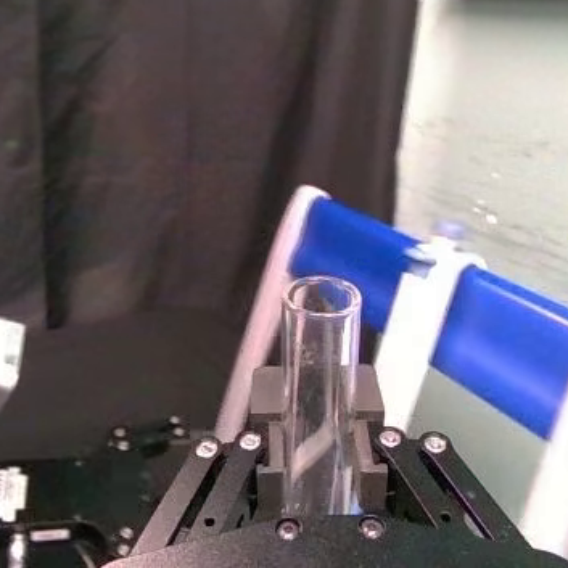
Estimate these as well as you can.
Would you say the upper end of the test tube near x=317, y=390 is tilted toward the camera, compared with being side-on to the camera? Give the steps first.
Ends: upper x=317, y=277; lower x=318, y=516
Axis, lower to upper (right, down, forward): [-0.01, -0.95, -0.32]
Result: Yes.
